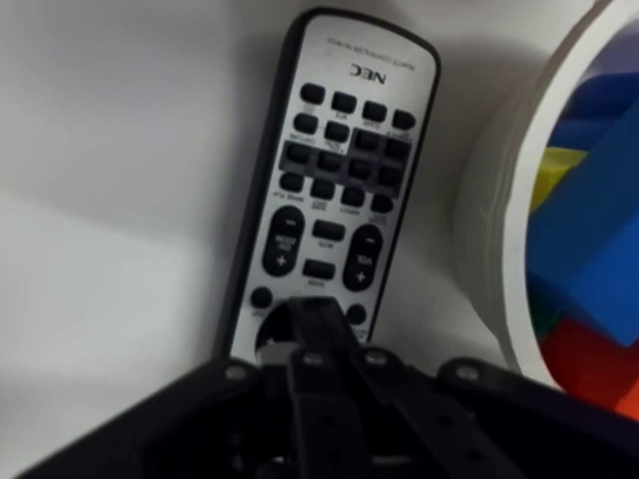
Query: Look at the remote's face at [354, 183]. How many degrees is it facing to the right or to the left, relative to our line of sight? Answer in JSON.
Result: {"direction": "right", "degrees": 26}
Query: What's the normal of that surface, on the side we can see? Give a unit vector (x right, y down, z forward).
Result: x=0.39, y=0.15, z=-0.91
